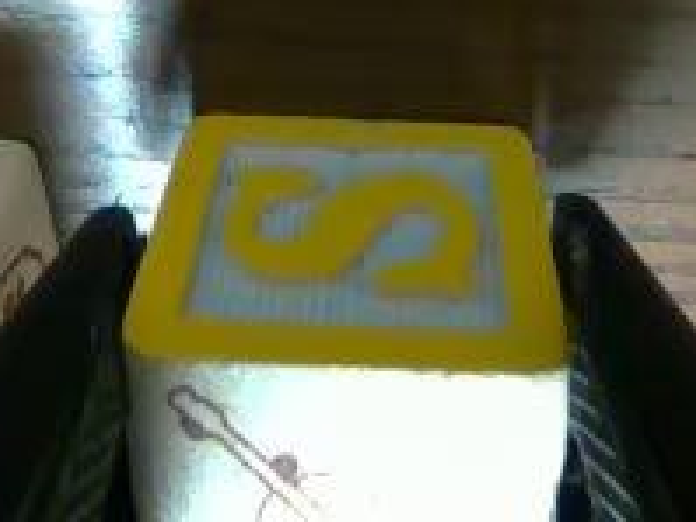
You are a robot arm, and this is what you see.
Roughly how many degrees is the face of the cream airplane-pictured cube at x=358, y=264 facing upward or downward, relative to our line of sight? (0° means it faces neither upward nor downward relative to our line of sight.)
Upward by 41°
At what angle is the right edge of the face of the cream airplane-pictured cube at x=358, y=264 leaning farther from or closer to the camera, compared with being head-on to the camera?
Farther from the camera by 6°
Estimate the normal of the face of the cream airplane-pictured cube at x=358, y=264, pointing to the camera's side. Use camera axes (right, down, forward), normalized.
x=0.07, y=-0.65, z=-0.76
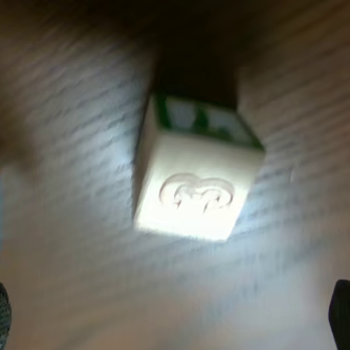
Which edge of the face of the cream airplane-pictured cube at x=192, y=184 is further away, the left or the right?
The right edge
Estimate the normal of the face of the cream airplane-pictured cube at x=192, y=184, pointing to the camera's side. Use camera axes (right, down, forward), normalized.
x=0.08, y=0.50, z=-0.86
